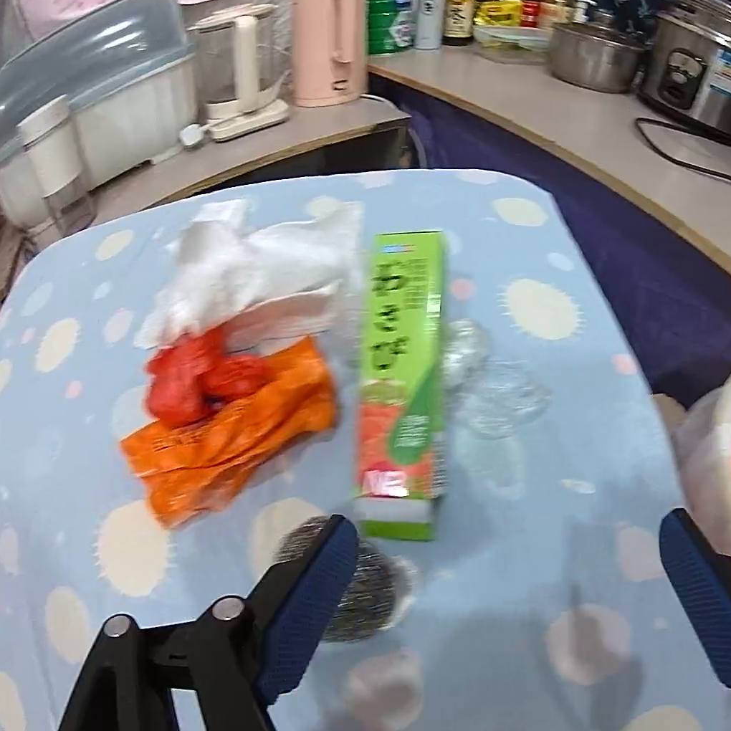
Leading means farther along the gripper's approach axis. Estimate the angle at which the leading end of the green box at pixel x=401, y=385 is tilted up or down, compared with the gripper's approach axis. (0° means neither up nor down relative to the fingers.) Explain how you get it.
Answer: Ends: upper x=406, y=228; lower x=405, y=541
Axis, lower to upper (right, down, forward): x=0.02, y=-0.97, z=0.24
Fingers: x=0.29, y=-0.20, z=0.93
Result: up by 65°
